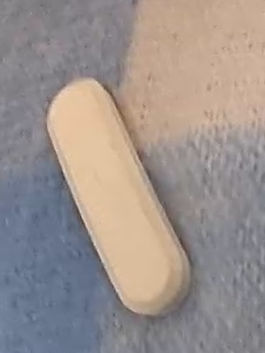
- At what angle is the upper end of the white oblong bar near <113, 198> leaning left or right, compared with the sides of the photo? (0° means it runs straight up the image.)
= Left by 23 degrees
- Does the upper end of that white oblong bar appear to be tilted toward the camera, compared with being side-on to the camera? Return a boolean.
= False
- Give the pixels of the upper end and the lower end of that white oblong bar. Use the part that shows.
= <68, 83> and <167, 312>
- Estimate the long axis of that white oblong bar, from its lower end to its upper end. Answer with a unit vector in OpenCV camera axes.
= (-0.41, -0.80, 0.44)
